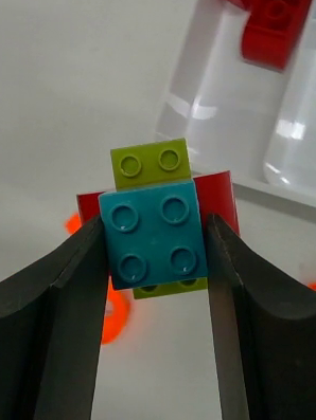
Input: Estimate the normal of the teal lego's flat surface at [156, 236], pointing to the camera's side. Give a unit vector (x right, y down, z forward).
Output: (-0.02, 0.09, -1.00)
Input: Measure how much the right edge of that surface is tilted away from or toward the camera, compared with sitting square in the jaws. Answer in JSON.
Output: {"direction": "away", "degrees": 1}
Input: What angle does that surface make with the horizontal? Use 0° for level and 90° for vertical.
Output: 28 degrees
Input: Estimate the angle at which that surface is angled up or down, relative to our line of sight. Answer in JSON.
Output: {"direction": "down", "degrees": 9}
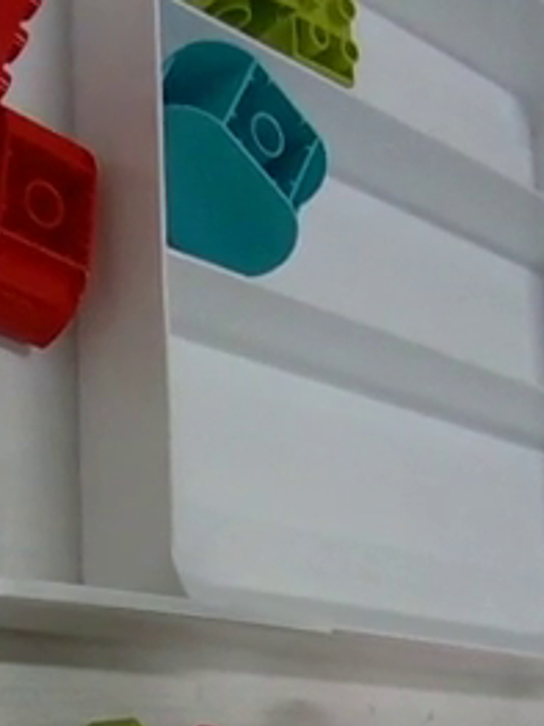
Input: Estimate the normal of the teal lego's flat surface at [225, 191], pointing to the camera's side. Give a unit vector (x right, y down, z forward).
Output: (-0.26, 0.68, -0.68)
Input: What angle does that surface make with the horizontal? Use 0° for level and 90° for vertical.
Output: 89 degrees
